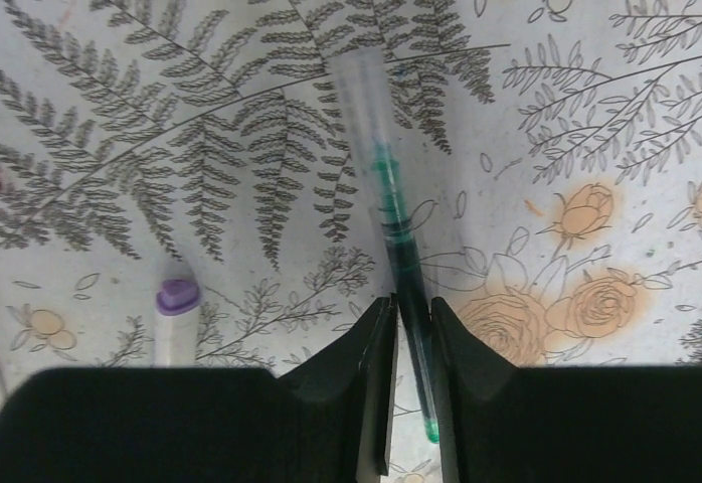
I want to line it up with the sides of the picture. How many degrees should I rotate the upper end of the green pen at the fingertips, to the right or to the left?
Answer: Turn it right by 13 degrees
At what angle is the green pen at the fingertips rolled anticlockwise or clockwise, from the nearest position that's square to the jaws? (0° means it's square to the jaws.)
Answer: Anticlockwise by 13 degrees
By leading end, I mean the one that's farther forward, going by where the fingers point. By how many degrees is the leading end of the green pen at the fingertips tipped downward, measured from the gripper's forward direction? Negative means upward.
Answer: -61
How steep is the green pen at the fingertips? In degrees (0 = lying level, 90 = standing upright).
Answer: 2 degrees
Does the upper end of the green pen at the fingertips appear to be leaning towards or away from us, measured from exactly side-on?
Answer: Towards
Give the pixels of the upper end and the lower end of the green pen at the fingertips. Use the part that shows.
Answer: (354,50) and (441,441)
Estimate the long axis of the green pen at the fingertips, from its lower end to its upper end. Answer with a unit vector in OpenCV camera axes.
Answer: x=-0.24, y=-0.92, z=-0.32
